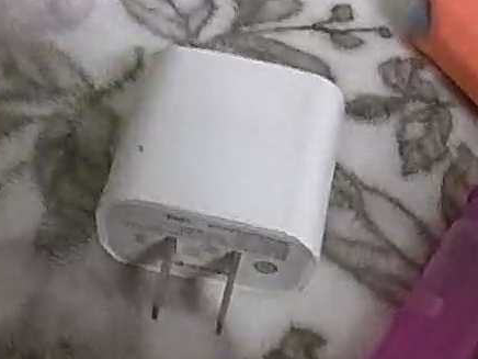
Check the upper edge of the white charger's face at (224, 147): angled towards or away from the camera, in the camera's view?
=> Away.
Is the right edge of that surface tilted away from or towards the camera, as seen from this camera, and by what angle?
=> Away by 6°.
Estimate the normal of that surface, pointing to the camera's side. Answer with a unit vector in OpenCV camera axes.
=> [0.10, -0.54, -0.84]
